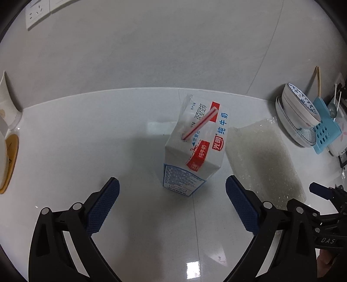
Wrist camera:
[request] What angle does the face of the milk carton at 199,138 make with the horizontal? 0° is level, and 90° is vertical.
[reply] 1 degree
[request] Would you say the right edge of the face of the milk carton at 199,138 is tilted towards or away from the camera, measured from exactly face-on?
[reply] away
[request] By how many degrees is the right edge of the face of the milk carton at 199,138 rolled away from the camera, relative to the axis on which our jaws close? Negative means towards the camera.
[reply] 4
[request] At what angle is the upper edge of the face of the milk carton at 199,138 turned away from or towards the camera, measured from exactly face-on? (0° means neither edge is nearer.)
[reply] away by 34 degrees
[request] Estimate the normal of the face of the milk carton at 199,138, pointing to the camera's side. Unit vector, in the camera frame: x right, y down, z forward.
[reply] [0.09, -0.53, -0.85]
